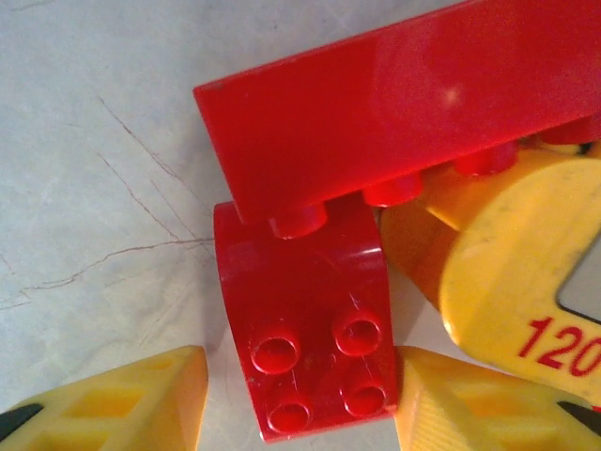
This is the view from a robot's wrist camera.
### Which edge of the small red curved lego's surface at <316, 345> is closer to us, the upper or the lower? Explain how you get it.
Normal (right, down, forward): [0.08, 0.34, -0.94]
Result: The upper edge.

